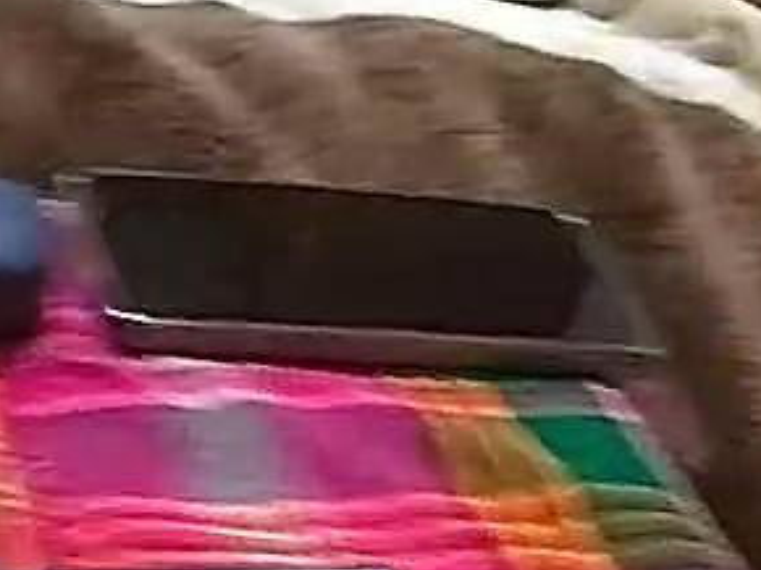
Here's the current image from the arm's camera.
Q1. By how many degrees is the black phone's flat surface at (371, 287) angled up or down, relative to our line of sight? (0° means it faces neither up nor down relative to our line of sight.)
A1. Up by 58 deg.

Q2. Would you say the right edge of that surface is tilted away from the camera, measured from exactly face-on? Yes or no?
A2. Yes.

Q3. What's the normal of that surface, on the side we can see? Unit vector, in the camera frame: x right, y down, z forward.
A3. [0.28, -0.81, -0.51]

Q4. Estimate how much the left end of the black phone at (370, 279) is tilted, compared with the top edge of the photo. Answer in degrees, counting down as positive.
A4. -6

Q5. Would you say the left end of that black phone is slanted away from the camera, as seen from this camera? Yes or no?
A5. No.

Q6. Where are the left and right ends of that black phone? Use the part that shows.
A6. (75, 253) and (663, 313)

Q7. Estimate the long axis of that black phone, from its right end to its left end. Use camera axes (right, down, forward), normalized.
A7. [-0.92, -0.09, -0.37]

